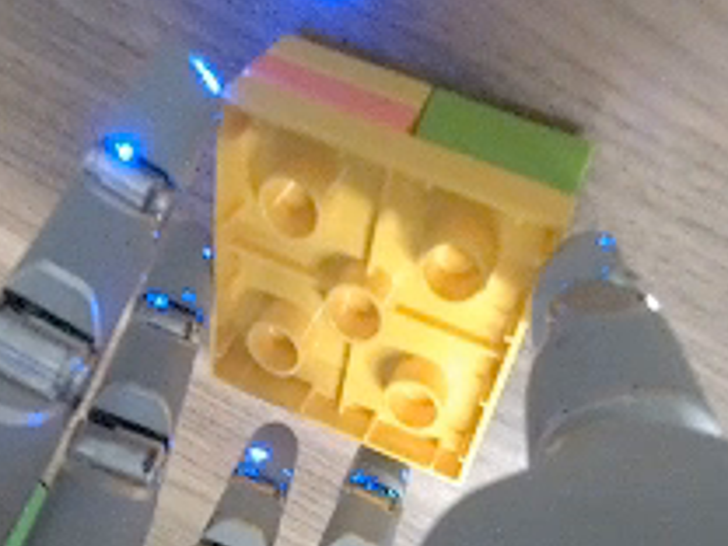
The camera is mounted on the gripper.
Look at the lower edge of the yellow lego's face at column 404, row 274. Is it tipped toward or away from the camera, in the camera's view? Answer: Away.
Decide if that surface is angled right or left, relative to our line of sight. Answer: Left.
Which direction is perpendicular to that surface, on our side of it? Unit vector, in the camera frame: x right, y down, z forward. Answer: (-0.28, 0.42, -0.86)
